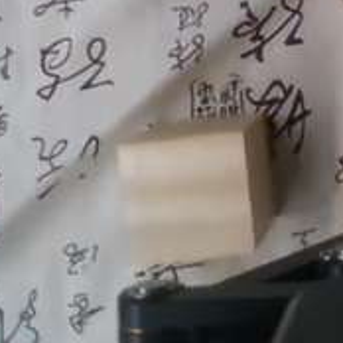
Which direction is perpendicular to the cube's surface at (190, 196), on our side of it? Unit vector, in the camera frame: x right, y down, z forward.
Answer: x=-0.37, y=0.18, z=-0.91
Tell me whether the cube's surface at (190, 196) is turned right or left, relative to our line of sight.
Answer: left
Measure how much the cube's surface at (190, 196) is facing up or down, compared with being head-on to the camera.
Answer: down by 13°
